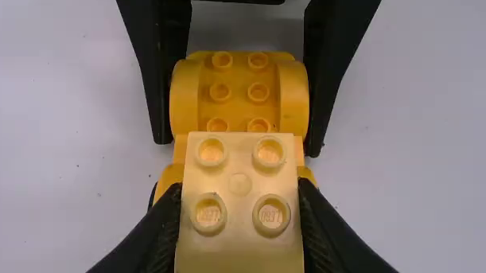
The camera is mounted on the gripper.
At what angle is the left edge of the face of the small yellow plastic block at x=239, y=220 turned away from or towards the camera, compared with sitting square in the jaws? Away by 2°
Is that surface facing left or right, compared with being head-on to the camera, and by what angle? Left by 2°
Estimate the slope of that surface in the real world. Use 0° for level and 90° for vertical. 6°
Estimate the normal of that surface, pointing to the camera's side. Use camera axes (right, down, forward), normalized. x=-0.02, y=-0.26, z=-0.97
